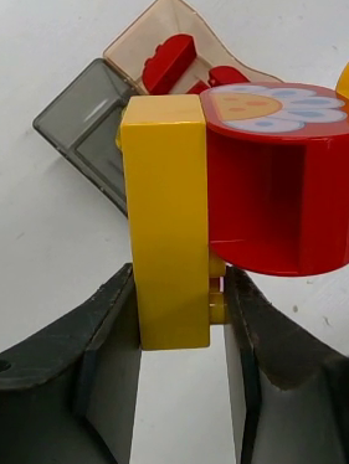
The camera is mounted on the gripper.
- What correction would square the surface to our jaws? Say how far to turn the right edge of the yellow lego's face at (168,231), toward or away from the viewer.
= Turn it away from the viewer by 4 degrees
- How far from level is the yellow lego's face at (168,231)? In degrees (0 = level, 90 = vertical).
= 35 degrees
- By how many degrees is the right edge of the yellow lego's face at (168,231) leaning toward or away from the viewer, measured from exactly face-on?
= Toward by 8 degrees
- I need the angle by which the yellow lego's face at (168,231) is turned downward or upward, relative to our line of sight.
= Down by 26 degrees
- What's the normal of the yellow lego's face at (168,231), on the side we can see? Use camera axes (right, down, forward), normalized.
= [-0.12, 0.43, -0.89]
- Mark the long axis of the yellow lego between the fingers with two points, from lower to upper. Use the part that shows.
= (181,348) and (154,95)
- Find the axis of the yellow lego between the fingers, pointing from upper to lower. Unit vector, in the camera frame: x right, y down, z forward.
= [0.09, 0.90, 0.42]
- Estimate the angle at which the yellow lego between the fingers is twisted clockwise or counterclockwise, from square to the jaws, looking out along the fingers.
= CCW by 4 degrees
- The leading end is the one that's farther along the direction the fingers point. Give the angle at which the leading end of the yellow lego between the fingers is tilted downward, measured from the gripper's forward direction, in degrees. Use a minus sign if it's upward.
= -63
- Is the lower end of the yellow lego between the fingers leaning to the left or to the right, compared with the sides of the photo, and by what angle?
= Right by 6 degrees
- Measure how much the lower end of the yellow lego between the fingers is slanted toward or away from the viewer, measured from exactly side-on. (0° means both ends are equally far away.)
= Away by 25 degrees
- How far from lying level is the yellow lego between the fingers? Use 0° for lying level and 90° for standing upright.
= 35 degrees
